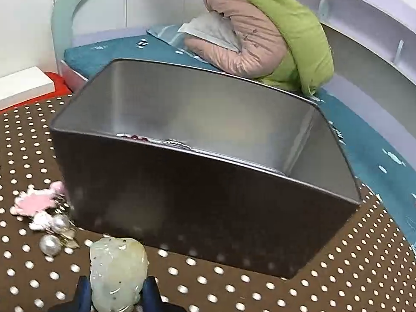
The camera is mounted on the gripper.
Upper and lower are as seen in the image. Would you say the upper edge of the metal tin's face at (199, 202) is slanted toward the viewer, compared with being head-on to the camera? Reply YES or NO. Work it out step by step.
Normal (right, down, forward): [-0.07, 0.59, -0.80]
Result: YES
